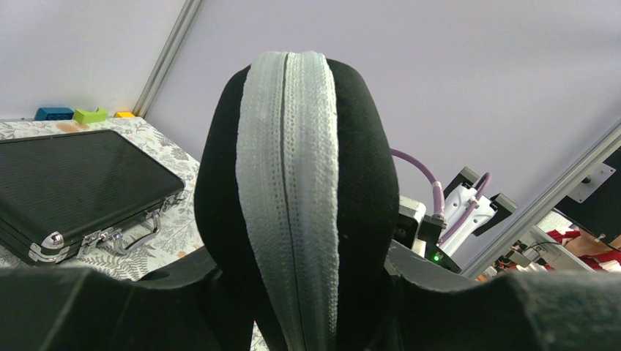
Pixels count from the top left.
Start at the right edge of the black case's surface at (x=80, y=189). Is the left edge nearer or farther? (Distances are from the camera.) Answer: nearer
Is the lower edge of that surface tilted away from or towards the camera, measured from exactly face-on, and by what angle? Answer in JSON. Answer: {"direction": "towards", "degrees": 51}
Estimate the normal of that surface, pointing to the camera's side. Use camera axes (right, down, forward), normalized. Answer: (0.56, -0.77, -0.30)
